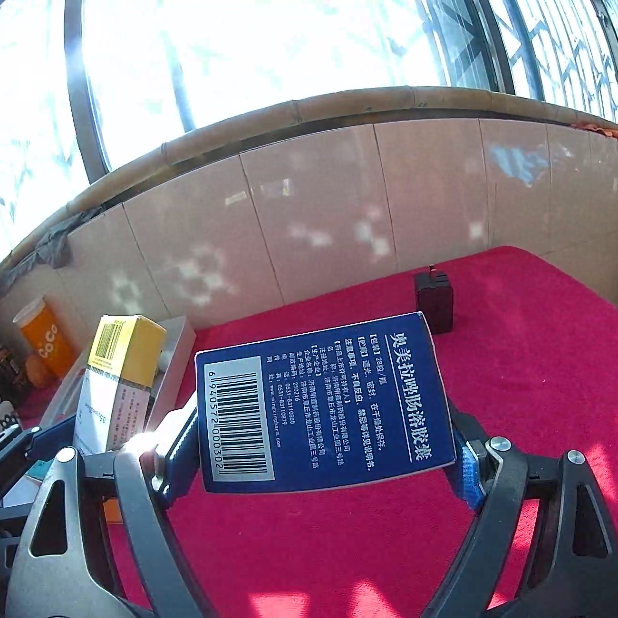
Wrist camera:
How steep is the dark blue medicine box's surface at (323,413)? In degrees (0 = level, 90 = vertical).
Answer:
31 deg
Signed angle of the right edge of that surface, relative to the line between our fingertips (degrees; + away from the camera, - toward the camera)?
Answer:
-8
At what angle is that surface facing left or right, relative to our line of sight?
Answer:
left by 7 deg
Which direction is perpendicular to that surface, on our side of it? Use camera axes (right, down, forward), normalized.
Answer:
x=-0.17, y=-0.44, z=-0.88
